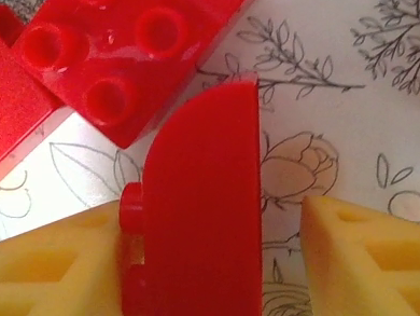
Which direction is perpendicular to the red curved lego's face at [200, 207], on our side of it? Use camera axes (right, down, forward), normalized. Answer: (-0.14, 0.19, -0.97)
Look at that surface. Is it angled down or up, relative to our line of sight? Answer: down
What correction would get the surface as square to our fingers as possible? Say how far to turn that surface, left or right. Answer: turn it 8° right
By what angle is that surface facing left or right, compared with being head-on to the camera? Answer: 9° left
